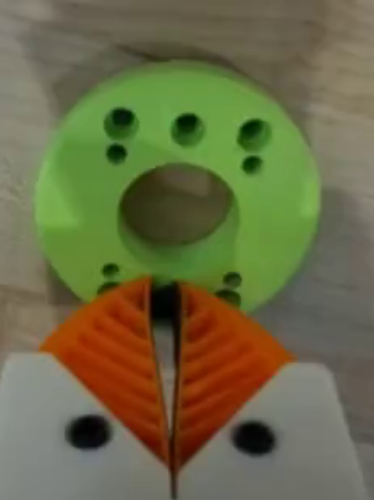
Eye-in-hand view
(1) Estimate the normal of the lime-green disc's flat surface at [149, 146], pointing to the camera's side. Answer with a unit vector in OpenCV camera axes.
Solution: [0.06, 0.46, -0.89]
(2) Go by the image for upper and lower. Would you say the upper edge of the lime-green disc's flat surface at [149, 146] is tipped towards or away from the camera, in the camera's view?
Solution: towards
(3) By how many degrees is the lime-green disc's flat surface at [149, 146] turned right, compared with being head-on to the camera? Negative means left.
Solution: 1
